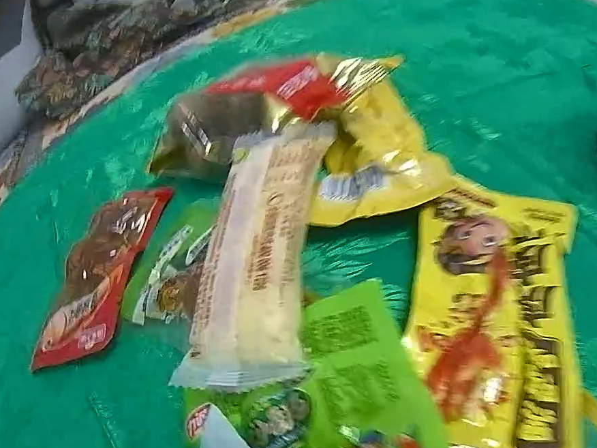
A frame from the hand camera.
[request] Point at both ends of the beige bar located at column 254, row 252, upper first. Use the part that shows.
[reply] column 287, row 116 and column 239, row 392
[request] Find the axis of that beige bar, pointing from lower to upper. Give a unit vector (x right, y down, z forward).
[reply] x=0.09, y=-0.82, z=0.57
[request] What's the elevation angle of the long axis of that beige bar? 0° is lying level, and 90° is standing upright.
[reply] 9 degrees
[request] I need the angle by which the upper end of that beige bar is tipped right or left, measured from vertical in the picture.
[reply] Right by 10 degrees
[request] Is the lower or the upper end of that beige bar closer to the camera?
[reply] Lower
